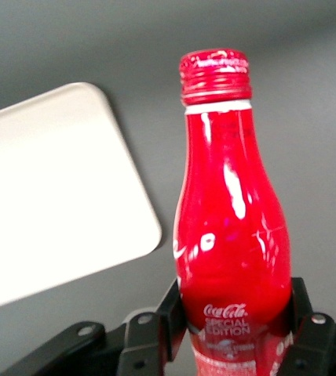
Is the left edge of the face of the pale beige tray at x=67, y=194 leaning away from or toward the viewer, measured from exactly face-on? Away from the viewer
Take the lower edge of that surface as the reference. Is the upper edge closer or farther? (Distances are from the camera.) Closer
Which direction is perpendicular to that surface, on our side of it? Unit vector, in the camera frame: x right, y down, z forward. [-0.27, 0.16, -0.95]
